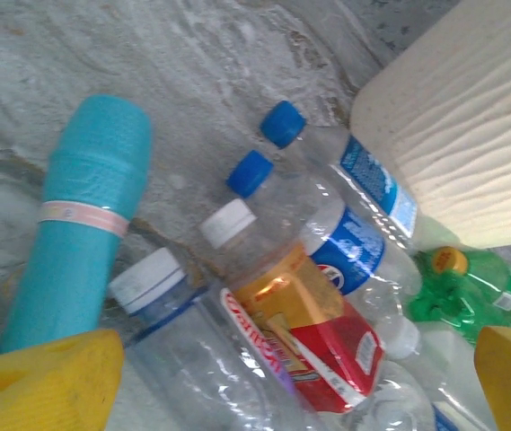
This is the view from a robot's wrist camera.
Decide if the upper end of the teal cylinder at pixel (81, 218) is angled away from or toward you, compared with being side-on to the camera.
Away from me.
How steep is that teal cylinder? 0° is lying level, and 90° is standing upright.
8 deg.
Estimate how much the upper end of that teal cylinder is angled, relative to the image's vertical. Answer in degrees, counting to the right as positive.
16
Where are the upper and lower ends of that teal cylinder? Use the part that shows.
(116, 96) and (43, 353)
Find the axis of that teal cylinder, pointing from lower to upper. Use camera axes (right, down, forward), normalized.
x=0.14, y=-0.95, z=0.27
